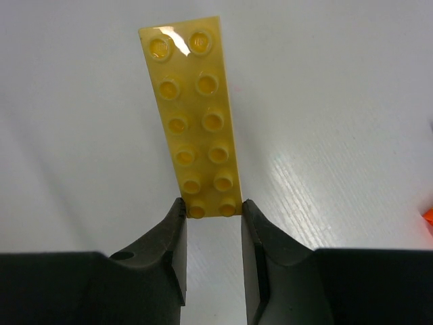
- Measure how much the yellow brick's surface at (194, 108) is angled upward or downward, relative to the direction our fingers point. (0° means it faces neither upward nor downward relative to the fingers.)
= 22° up
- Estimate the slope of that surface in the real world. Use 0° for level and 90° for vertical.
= 25°
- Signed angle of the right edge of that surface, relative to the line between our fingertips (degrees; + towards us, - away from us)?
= -1
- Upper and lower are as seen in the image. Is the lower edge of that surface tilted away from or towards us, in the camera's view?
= away
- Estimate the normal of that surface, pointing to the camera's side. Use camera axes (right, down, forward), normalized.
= [0.01, 0.44, -0.90]
